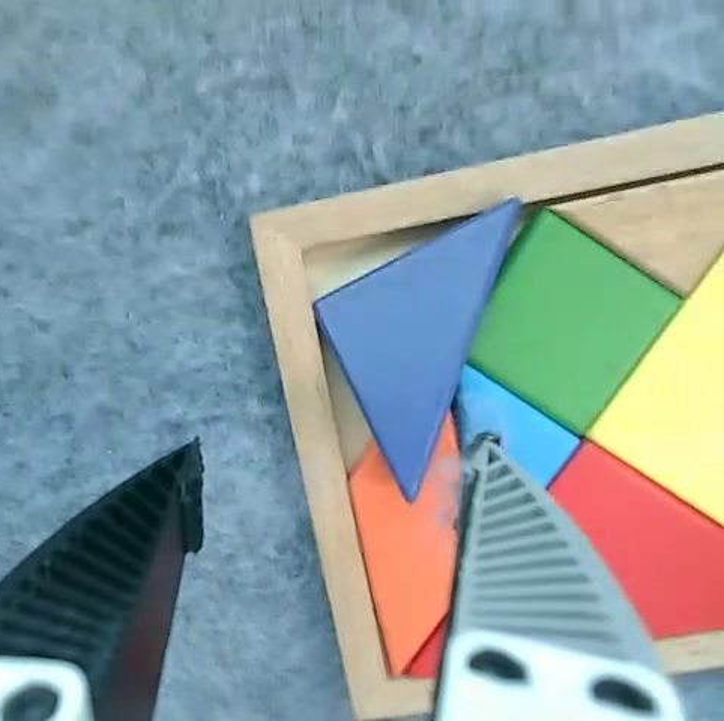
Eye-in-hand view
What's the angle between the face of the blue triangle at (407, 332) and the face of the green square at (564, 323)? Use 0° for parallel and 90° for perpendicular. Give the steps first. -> Normal (right, down, forward): x=0.06, y=-0.03, z=-1.00
Other normal: x=0.09, y=0.10, z=-0.99
Result: 8°.
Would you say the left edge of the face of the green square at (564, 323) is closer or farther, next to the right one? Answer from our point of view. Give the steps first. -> Normal (right, down, forward): x=0.09, y=0.10, z=-0.99
Result: Closer.
